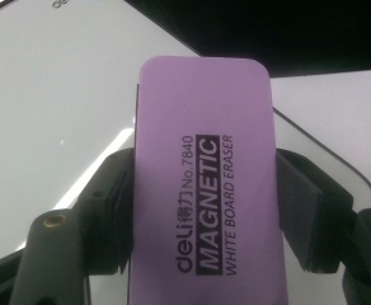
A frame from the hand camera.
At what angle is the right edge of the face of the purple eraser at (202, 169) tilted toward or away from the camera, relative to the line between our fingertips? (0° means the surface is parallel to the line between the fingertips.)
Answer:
away by 1°
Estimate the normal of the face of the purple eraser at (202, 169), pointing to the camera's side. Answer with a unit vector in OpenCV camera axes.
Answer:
(0.04, -0.17, -0.98)
